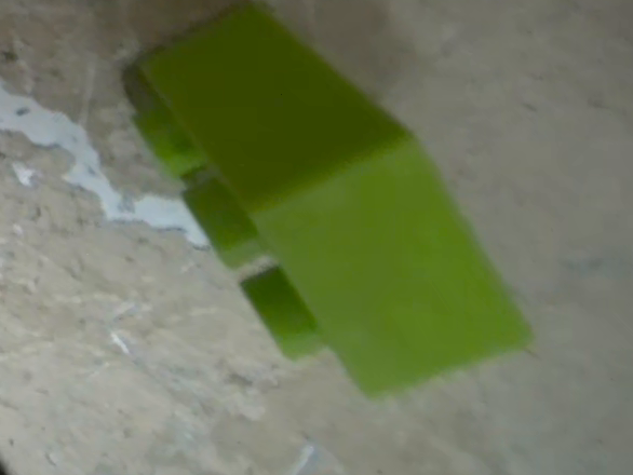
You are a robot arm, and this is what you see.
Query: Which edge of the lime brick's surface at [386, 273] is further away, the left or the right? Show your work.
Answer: Normal (right, down, forward): (0.42, 0.61, -0.67)
Result: right
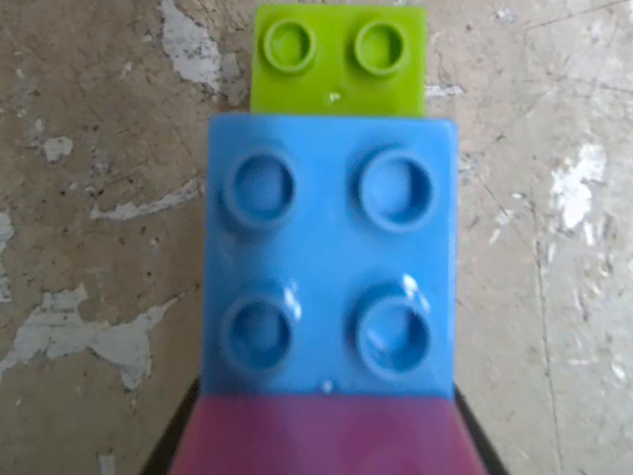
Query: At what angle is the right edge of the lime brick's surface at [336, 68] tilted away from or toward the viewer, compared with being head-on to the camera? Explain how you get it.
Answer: Normal (right, down, forward): (-0.12, 0.17, -0.98)
Result: 5° toward
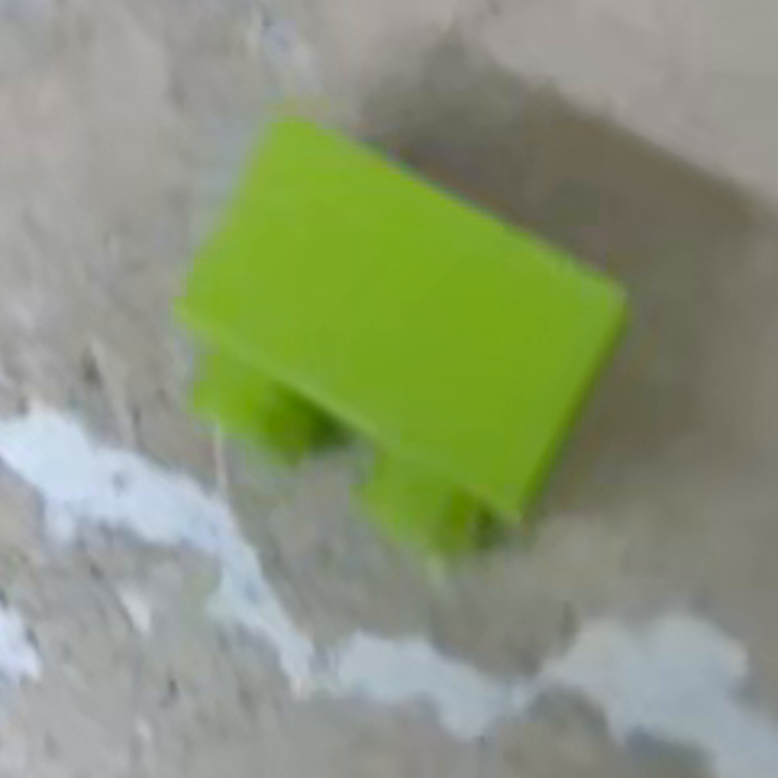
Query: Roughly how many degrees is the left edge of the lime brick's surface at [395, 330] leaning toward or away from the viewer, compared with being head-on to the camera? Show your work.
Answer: Normal (right, down, forward): (-0.07, -0.13, -0.99)
Result: 4° away
